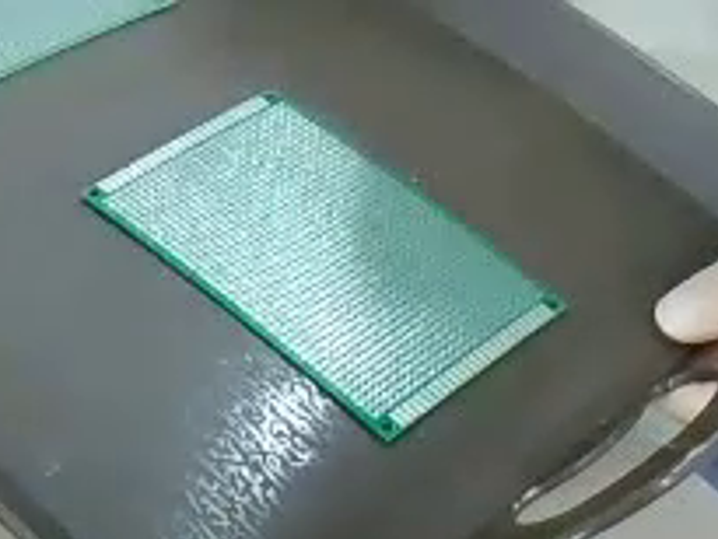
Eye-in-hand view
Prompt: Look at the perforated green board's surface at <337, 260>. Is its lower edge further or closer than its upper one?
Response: Closer.

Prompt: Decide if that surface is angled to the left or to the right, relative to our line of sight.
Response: To the right.

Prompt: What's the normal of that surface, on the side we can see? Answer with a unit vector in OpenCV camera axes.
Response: x=0.15, y=-0.68, z=-0.72

